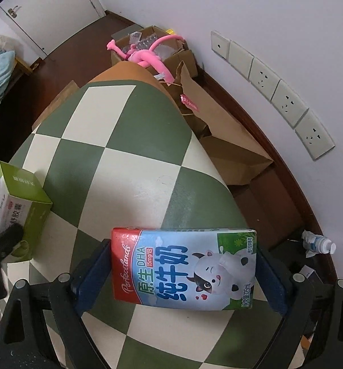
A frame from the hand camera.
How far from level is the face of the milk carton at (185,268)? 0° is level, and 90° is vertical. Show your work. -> Normal (right, down, forward): x=-0.18, y=-0.21, z=-0.96
Up: x=-0.21, y=-0.21, z=-0.96
Result: 2 degrees
